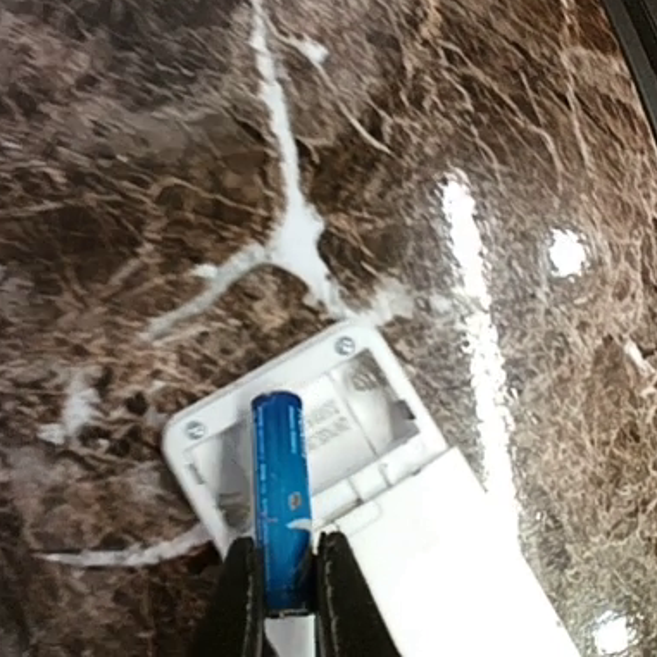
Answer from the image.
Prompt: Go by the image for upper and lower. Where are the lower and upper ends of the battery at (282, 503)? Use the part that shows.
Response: (287, 615) and (277, 392)

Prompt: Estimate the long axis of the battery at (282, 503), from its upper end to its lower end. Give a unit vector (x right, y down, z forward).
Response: (0.09, 0.84, -0.53)

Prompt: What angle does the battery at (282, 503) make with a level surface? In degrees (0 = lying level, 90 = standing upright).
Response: 23 degrees

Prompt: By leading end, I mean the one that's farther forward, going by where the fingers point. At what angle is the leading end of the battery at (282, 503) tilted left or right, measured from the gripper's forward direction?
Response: 2 degrees left

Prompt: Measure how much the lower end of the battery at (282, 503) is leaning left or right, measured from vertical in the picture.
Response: 2 degrees right

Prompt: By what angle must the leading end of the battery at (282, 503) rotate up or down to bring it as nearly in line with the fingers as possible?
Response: turn it 26 degrees down

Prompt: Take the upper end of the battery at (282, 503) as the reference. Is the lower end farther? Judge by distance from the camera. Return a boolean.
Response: false

